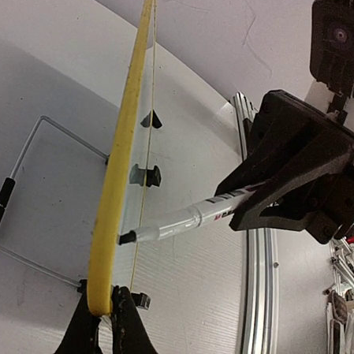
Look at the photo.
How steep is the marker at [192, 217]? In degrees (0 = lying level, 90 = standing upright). 15°
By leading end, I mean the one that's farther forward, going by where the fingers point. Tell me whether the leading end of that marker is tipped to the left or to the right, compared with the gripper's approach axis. to the right
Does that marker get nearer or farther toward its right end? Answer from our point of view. farther
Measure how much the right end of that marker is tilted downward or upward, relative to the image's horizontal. upward by 22°
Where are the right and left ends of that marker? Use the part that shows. [263, 186] and [119, 244]
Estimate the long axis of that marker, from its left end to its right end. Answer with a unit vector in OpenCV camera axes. (0.78, -0.21, 0.58)
